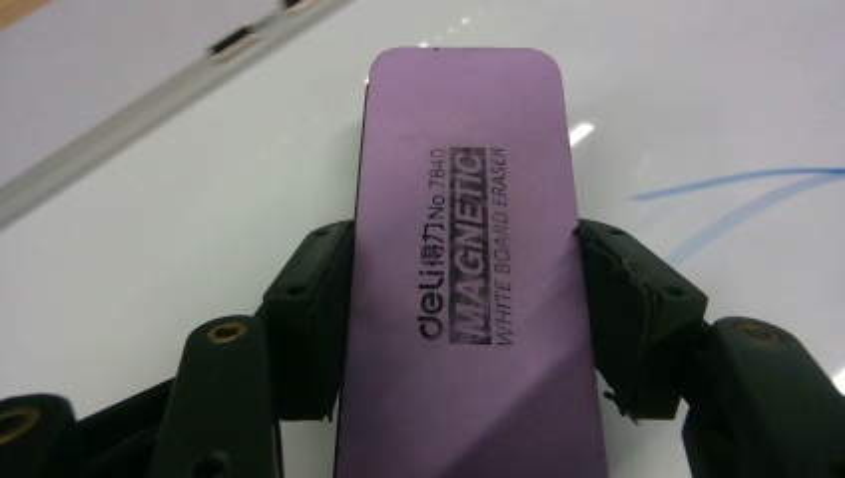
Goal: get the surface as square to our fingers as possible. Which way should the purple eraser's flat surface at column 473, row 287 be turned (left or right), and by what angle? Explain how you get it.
Normal (right, down, forward): (0.00, -0.33, -0.94)
Fingers: (0.00, -0.30, 0.95)
Result: 0°
